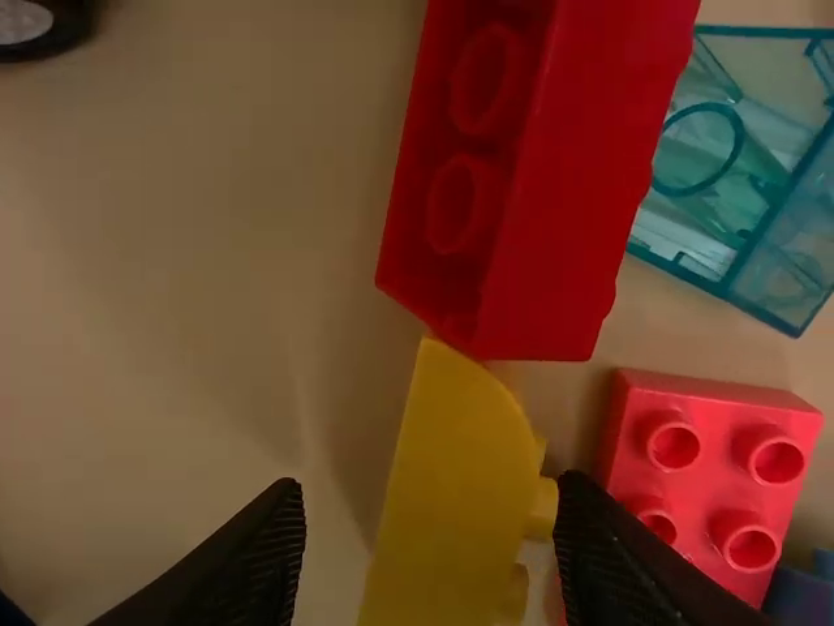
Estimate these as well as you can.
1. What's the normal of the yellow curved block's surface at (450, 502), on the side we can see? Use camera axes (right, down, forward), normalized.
(-0.28, 0.21, -0.94)
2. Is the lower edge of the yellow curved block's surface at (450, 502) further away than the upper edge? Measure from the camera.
Yes
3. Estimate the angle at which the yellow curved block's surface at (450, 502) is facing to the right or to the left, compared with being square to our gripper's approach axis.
To the left by 15°
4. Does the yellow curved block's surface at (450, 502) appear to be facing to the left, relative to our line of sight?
Yes
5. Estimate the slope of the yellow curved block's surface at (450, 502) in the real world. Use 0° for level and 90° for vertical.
8°
